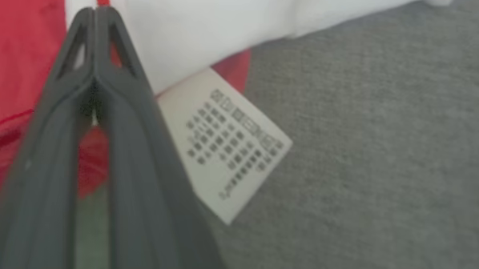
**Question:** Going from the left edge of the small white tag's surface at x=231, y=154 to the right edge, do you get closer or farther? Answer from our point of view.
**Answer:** farther

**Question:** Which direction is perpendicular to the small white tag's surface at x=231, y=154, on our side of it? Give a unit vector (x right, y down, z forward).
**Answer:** x=0.32, y=-0.02, z=-0.95

